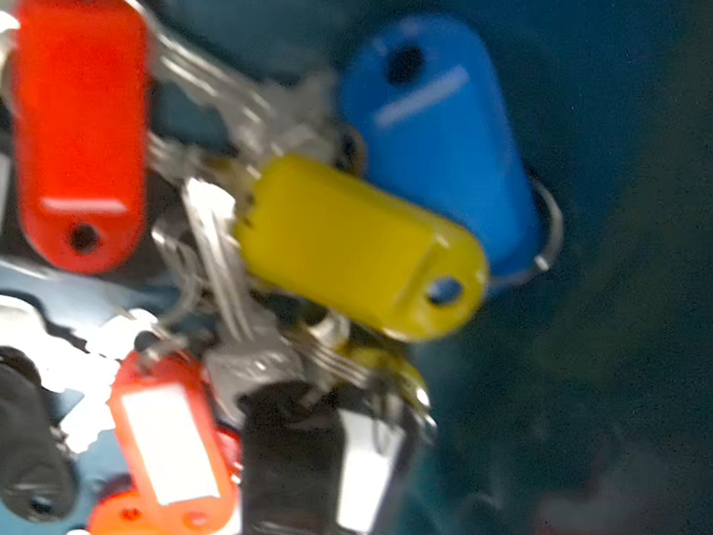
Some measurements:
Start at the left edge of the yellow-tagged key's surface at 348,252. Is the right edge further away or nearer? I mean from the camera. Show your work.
Normal (right, down, forward): x=0.19, y=0.32, z=-0.93
Result: further away
